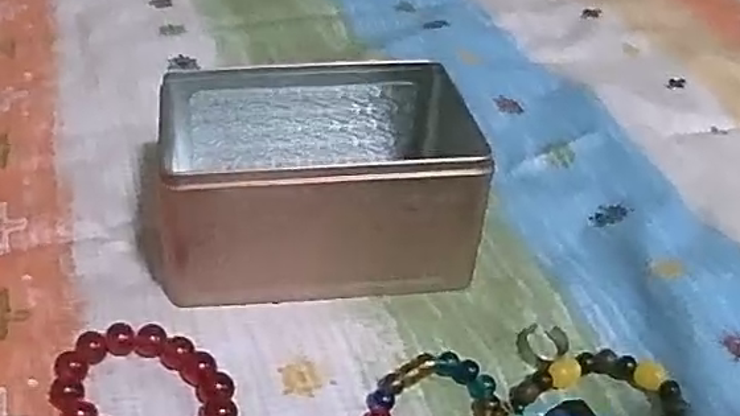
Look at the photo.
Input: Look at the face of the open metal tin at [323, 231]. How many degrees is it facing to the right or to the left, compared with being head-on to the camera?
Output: 10 degrees to the right
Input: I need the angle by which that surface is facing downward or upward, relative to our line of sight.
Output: 37 degrees downward
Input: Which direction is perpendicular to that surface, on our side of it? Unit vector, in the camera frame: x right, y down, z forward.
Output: (0.19, 0.58, -0.80)
